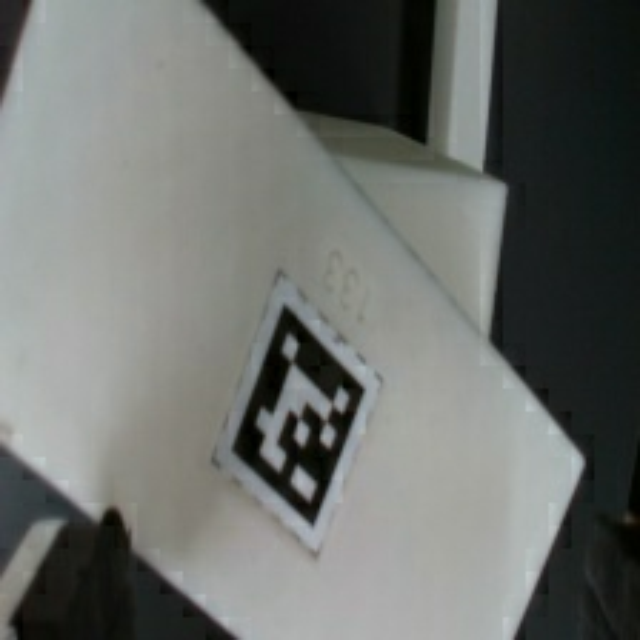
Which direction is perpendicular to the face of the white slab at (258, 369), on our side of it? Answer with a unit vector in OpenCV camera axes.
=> x=0.16, y=0.23, z=-0.96
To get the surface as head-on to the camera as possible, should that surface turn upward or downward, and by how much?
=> turn it up by 17 degrees
